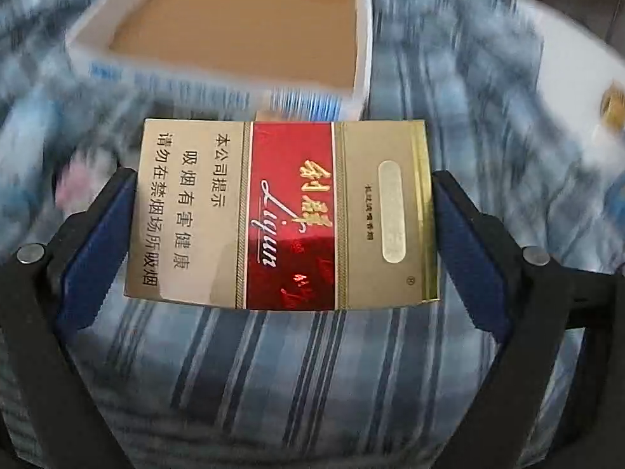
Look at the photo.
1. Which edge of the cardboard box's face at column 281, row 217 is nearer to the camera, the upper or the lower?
Lower
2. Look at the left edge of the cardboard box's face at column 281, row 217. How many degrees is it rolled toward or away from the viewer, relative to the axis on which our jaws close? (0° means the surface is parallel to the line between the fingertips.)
Away by 1°
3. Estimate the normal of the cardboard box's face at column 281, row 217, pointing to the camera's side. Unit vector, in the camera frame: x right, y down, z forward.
(0.06, -0.13, -0.99)
